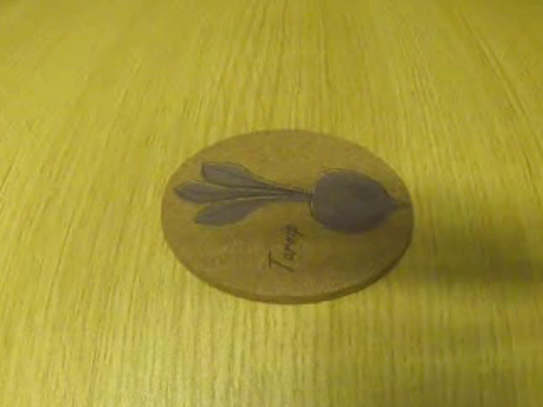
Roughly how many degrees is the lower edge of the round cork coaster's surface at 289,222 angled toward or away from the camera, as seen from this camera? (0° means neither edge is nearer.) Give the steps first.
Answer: Normal (right, down, forward): x=0.03, y=-0.66, z=-0.75
Result: 39° toward
